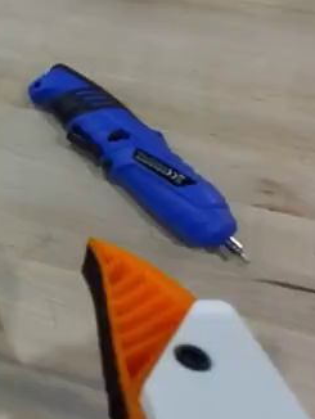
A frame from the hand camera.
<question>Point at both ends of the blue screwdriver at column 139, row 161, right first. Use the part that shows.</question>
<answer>column 245, row 262 and column 43, row 71</answer>
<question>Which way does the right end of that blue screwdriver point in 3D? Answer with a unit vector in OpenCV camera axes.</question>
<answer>x=0.69, y=0.72, z=-0.05</answer>
